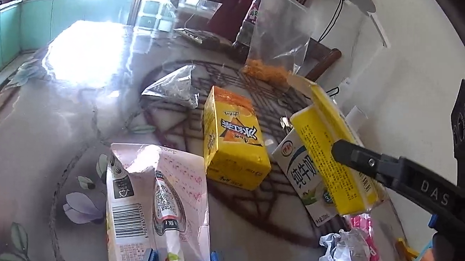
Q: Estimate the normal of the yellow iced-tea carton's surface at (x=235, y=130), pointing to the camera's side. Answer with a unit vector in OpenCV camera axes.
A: (0.43, -0.75, -0.50)
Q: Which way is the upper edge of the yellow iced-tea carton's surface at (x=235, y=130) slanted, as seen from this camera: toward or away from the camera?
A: away from the camera
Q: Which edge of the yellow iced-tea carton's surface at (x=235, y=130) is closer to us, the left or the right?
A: the left edge
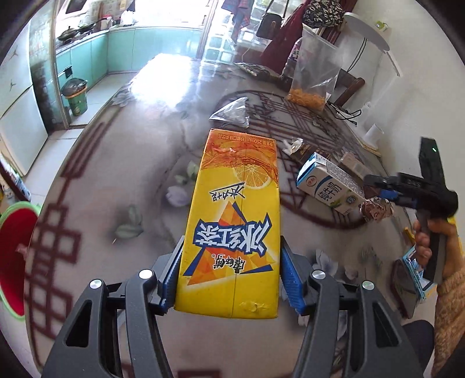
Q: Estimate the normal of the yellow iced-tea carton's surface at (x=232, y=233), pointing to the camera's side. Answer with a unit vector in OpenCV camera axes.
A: (0.09, -0.52, -0.85)
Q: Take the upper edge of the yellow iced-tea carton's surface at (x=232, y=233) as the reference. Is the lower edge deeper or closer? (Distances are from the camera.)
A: closer
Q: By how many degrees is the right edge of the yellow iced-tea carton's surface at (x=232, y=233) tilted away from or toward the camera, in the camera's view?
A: 6 degrees away from the camera
